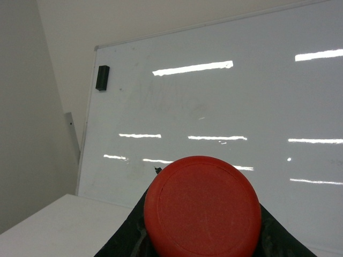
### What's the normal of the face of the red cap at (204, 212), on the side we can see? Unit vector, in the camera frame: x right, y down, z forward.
x=-0.03, y=-0.58, z=-0.81

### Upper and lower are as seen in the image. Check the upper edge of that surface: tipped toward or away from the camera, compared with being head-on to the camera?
Away.

